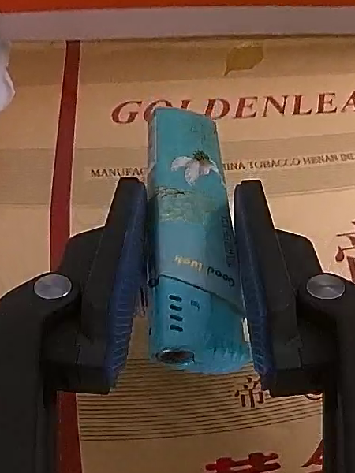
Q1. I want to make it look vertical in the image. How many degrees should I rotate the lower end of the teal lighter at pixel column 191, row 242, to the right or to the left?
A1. Turn it to the left by 5 deg.

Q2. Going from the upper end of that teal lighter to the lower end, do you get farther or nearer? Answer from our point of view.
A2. Nearer.

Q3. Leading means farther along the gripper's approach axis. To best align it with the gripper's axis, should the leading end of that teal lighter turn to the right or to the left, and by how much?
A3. Turn it to the right by 5 deg.

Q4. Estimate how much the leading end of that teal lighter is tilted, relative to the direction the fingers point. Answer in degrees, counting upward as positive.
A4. 27

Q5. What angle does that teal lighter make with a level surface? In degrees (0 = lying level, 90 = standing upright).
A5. 4 deg.

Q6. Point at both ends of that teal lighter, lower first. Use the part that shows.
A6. column 203, row 376 and column 180, row 105

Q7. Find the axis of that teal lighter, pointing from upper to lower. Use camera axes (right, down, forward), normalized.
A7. [0.06, 0.88, -0.47]

